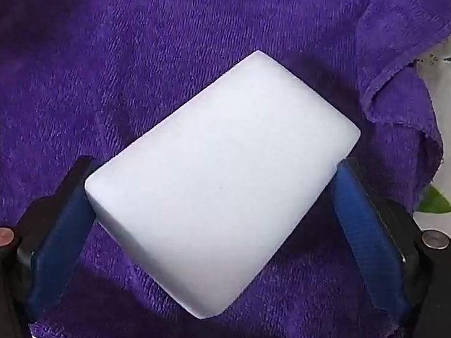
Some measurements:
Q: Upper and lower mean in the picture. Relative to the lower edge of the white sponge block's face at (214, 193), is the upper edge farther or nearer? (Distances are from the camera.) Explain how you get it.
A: Normal (right, down, forward): x=0.12, y=-0.35, z=-0.93
Result: Farther.
